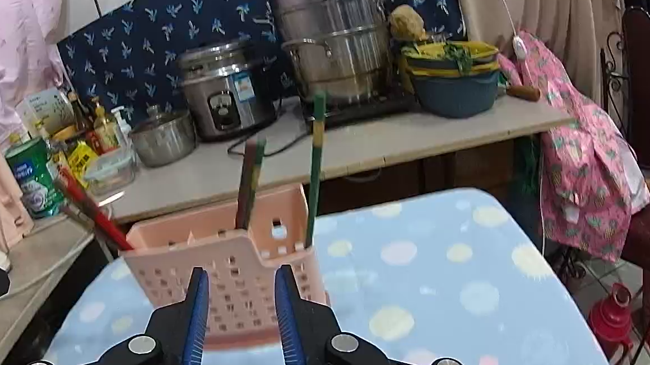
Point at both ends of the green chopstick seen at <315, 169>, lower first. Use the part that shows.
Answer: <308, 248> and <320, 91>
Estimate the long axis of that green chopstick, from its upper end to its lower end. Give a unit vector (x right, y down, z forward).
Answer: [-0.09, 0.84, 0.53]
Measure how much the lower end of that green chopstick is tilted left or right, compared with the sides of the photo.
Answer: 4 deg left
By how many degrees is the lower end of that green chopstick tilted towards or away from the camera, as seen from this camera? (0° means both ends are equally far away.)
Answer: 32 deg away
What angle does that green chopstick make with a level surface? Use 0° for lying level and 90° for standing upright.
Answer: 72 deg
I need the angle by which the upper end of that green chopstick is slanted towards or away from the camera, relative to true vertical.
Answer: 8 deg towards
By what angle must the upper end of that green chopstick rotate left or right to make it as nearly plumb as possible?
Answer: turn it 16 deg left
